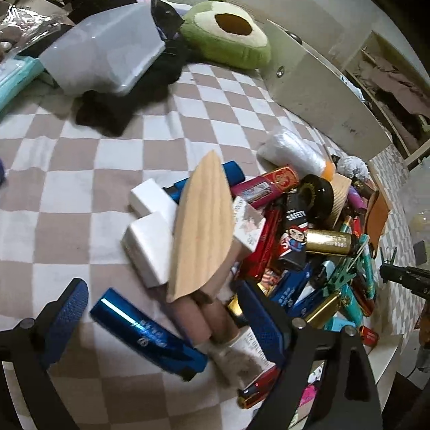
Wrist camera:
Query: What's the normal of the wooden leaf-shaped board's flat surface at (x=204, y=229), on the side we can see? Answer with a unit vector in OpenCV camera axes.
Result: x=0.49, y=-0.35, z=-0.80
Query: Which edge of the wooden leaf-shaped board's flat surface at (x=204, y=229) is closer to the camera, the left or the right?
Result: left
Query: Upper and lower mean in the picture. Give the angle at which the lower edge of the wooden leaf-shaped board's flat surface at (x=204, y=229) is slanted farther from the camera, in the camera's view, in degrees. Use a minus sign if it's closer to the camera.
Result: -19
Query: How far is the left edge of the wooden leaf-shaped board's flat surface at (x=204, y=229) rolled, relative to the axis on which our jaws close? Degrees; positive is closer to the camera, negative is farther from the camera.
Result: 14
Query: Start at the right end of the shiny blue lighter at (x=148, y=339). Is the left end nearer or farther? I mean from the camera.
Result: nearer
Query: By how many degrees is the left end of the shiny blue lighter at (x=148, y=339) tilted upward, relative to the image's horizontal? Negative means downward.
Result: 35
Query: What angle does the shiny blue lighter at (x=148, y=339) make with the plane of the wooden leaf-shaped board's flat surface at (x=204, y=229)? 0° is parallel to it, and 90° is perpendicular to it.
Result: 3°
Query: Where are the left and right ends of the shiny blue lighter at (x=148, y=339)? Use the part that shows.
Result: (x=98, y=300) and (x=201, y=372)
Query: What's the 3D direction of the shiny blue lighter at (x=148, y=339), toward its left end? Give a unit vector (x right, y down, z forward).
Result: x=-0.77, y=-0.63, z=-0.12
